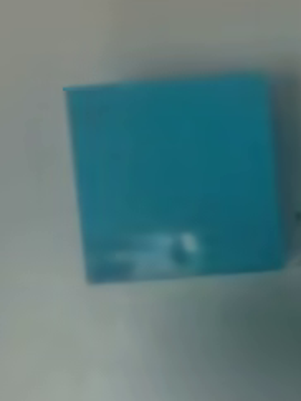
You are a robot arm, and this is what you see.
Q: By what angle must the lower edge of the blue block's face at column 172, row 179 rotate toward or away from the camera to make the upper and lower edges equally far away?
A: Turn it toward the camera by 1 degree.
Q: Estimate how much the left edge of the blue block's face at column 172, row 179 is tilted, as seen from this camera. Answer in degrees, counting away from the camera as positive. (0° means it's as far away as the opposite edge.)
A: 6
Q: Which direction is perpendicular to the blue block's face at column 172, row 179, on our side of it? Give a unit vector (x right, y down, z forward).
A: x=-0.13, y=0.03, z=-0.99
